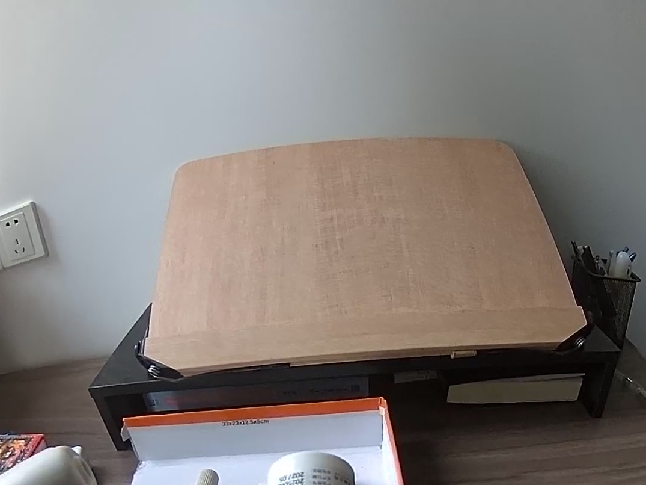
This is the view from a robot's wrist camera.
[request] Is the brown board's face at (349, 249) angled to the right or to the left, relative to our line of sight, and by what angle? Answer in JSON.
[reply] {"direction": "left", "degrees": 2}
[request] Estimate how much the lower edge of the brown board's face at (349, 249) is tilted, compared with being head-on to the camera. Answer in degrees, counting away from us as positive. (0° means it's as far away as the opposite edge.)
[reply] -38
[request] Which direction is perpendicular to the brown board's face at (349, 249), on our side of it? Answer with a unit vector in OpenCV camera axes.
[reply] (-0.08, -0.63, -0.77)
